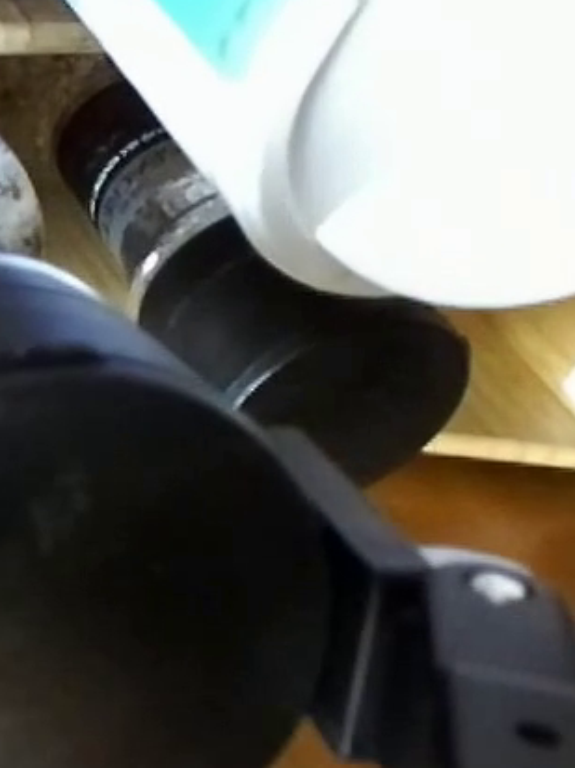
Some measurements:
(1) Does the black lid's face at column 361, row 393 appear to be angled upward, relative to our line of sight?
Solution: No.
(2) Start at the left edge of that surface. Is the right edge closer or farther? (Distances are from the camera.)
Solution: Farther.
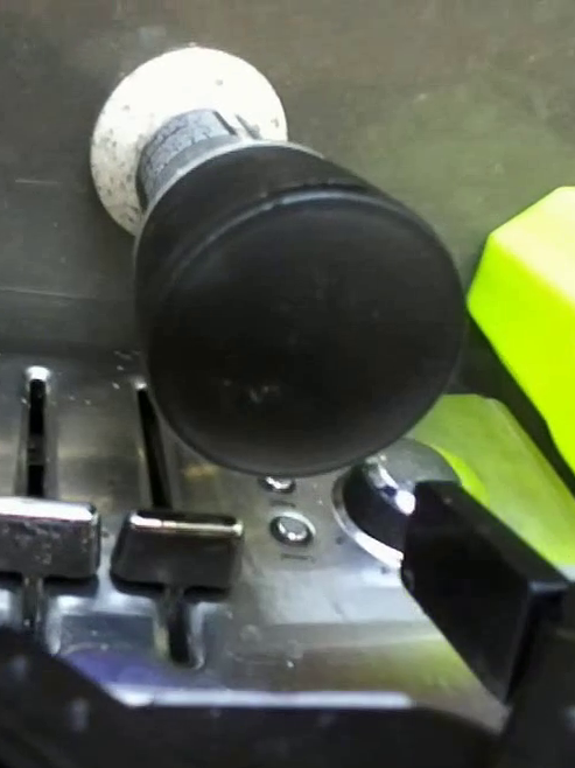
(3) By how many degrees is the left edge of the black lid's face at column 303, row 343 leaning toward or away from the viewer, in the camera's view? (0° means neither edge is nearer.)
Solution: Toward by 15 degrees.
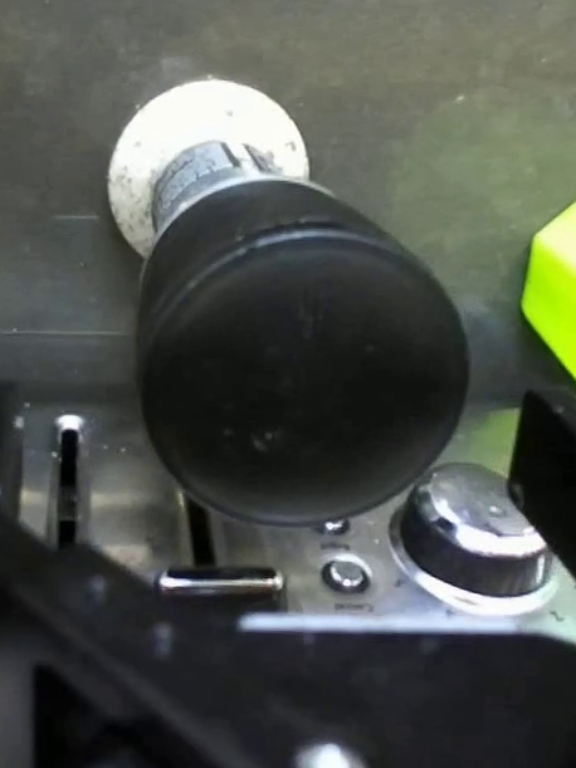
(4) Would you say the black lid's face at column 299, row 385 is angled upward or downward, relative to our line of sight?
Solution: Down.
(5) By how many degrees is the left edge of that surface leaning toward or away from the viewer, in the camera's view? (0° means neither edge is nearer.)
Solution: Toward by 11 degrees.
